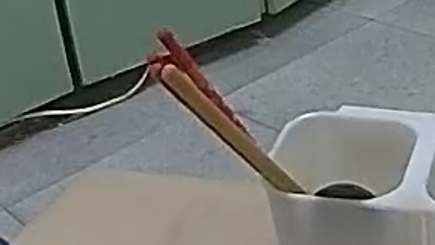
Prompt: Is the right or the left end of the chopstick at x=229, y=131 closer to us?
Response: left

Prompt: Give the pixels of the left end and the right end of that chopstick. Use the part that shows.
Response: x=160, y=63 and x=299, y=197

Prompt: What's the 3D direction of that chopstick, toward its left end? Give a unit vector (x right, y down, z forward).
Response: (-0.57, -0.55, -0.62)

